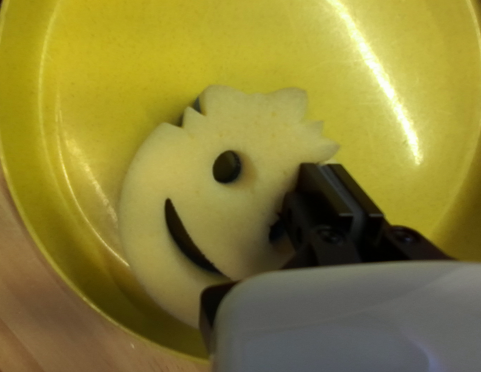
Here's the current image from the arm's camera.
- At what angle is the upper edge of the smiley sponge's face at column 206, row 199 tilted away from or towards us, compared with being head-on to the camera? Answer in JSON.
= {"direction": "towards", "degrees": 6}
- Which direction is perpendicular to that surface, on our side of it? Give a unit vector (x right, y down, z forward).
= x=0.16, y=0.06, z=-0.99
